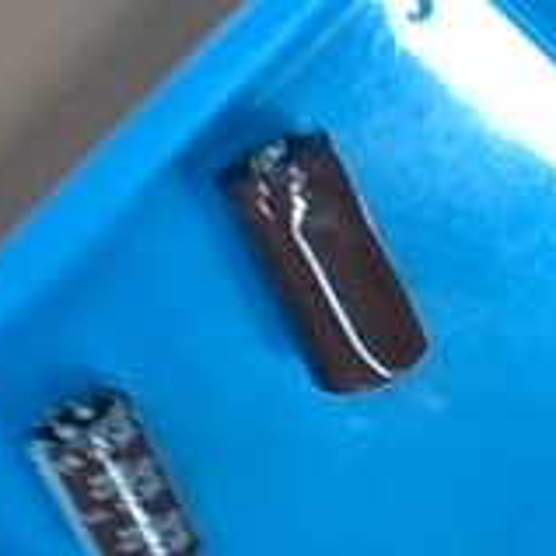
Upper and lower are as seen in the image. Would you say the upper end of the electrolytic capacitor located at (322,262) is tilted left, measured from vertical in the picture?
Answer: Yes
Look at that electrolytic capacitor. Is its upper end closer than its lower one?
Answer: Yes
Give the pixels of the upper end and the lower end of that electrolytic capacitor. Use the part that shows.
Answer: (265,145) and (382,383)
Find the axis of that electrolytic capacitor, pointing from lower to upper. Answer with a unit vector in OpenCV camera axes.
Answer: (-0.40, -0.86, -0.33)
